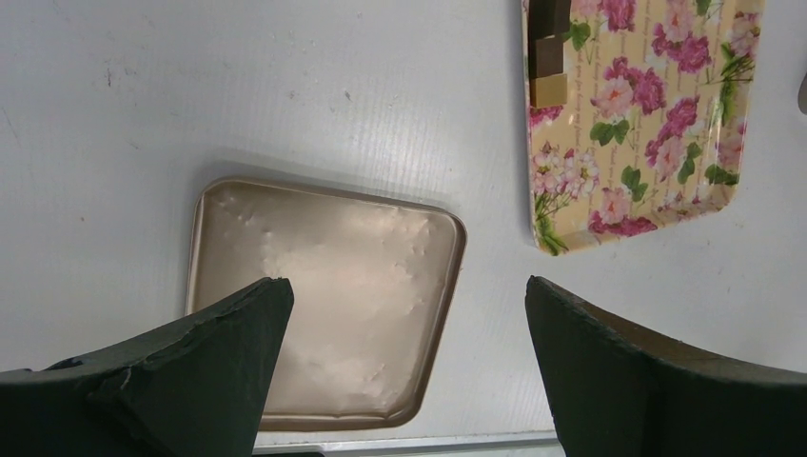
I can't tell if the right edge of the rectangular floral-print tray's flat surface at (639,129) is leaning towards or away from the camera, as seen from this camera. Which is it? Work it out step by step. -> Normal (right, down, forward): x=0.28, y=0.29, z=-0.91
Result: Away.
